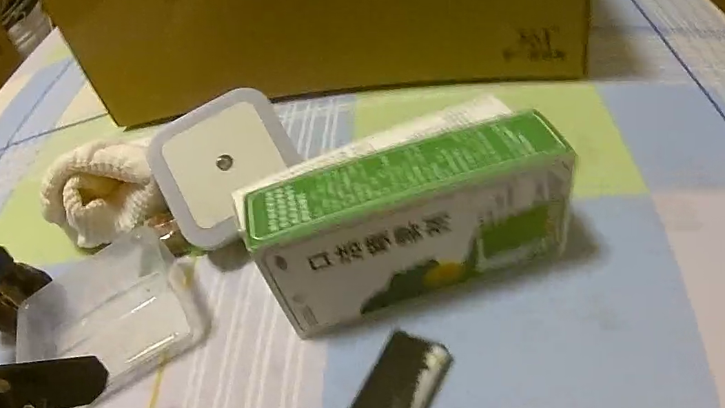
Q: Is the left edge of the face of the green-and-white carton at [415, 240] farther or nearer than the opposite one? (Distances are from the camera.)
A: Nearer
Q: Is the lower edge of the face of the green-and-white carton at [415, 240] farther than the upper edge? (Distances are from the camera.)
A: Yes
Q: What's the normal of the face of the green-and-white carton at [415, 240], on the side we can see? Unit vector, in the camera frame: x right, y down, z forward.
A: [0.21, 0.63, -0.75]
